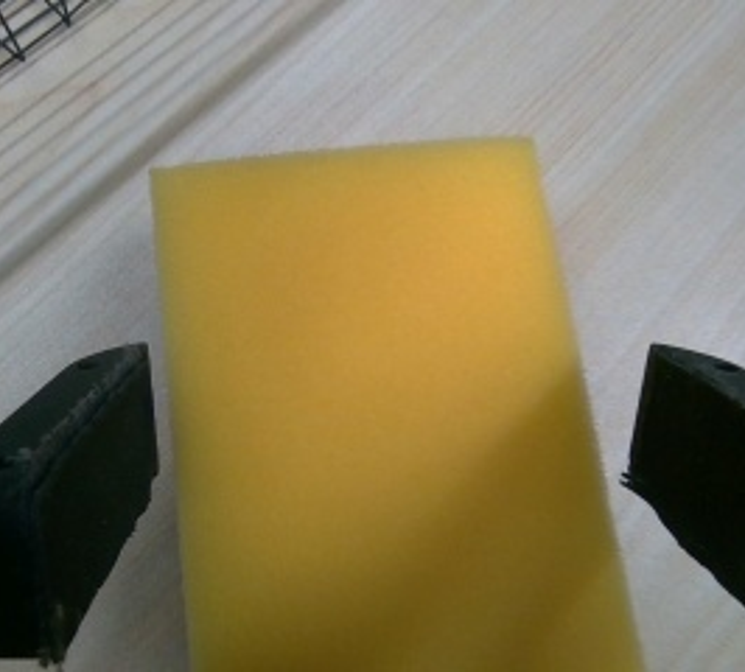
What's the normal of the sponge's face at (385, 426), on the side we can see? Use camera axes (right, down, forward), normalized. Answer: [0.12, -0.20, -0.97]
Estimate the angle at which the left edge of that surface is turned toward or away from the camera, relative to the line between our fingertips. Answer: 4 degrees toward
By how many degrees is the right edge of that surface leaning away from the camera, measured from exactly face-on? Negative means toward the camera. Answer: 8
